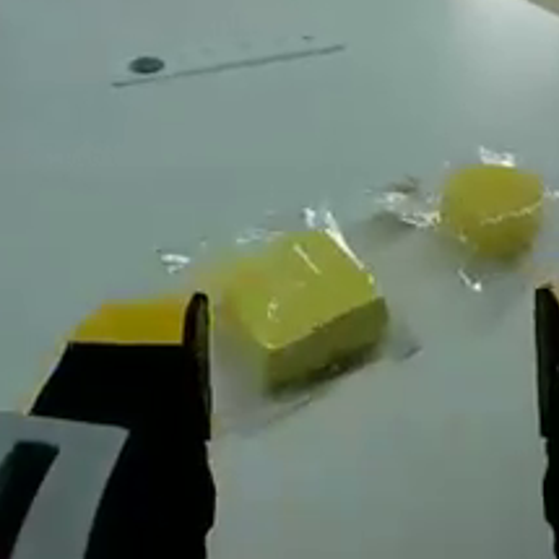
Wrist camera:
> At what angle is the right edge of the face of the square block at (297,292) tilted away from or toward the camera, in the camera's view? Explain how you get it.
Normal (right, down, forward): (0.02, -0.66, -0.75)
Result: Away from the camera by 3°.
